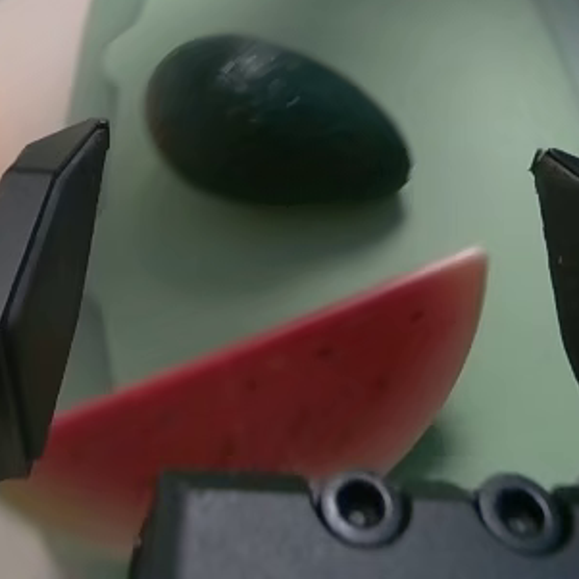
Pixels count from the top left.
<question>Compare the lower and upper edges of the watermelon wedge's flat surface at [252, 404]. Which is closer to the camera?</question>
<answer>The upper edge.</answer>
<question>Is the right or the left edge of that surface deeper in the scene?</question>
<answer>The right edge.</answer>
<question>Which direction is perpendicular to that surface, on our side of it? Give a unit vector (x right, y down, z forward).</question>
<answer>(0.29, 0.51, -0.81)</answer>
